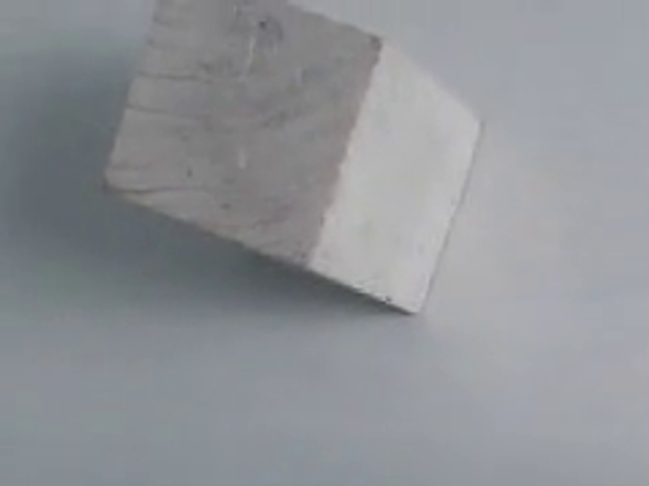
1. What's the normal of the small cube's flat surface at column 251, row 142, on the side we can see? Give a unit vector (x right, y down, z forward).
[-0.44, -0.16, -0.89]
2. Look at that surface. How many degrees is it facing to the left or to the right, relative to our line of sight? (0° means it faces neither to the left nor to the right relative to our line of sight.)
Left by 29°
